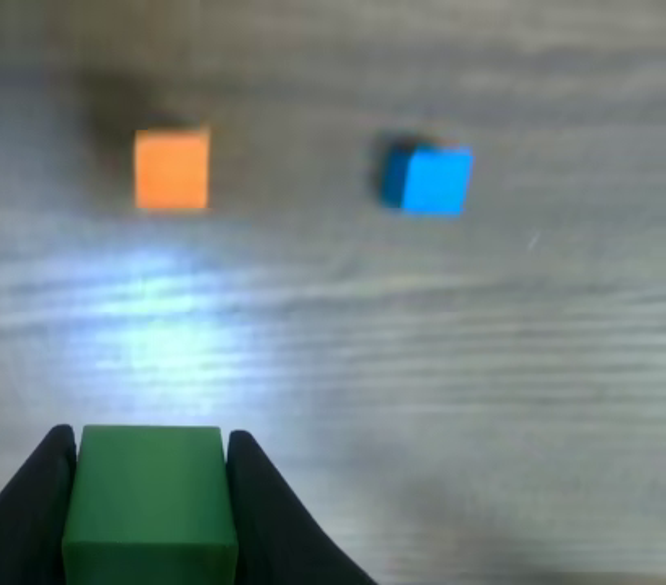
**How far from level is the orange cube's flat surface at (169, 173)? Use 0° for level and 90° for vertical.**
7°.

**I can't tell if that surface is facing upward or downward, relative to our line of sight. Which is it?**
Down.

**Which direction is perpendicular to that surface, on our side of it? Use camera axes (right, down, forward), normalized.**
[0.25, 0.36, -0.90]

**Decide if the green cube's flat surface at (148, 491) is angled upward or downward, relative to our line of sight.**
Up.

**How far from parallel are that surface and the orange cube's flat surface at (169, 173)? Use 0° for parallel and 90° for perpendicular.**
82°.

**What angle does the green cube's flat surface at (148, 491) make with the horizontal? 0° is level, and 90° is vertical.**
75°.

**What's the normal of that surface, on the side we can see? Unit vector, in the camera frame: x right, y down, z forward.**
[0.16, -0.87, -0.46]

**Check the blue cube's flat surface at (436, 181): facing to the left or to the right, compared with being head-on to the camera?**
Right.

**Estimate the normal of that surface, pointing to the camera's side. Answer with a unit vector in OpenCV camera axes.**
[0.27, 0.23, -0.94]

